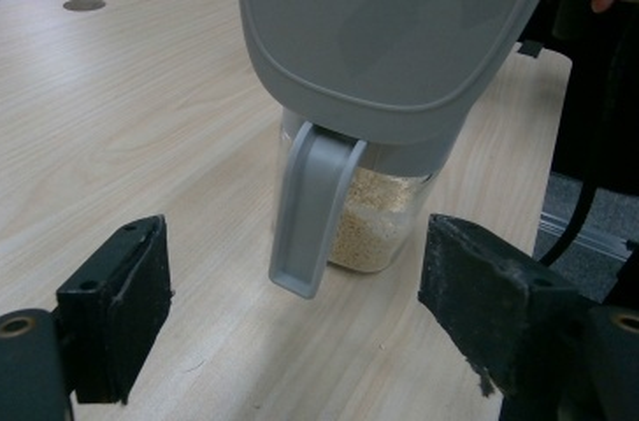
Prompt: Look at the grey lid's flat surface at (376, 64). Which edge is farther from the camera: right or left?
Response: the left edge

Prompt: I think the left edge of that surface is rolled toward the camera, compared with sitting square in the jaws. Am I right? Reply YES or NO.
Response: NO

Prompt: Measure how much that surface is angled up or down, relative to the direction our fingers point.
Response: 20° down

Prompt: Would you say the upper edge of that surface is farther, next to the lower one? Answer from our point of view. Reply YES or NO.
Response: NO

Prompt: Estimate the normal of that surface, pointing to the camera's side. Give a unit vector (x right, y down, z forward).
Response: (-0.35, 0.55, -0.76)

